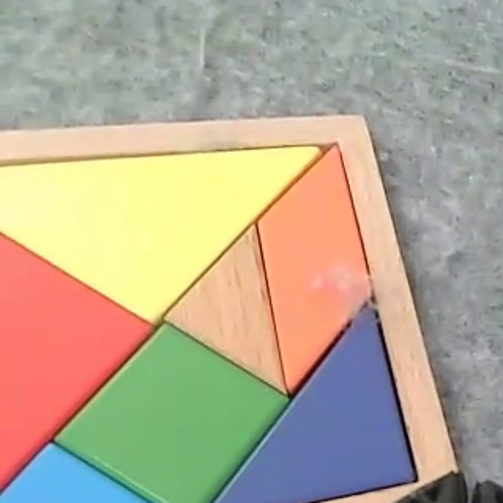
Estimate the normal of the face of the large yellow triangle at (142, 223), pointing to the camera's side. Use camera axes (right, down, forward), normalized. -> x=-0.06, y=-0.58, z=-0.81
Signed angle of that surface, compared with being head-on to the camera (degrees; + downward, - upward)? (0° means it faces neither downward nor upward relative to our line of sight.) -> -38
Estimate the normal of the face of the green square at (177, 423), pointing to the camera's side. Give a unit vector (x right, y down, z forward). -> x=-0.05, y=-0.57, z=-0.82
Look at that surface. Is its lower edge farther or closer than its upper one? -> closer
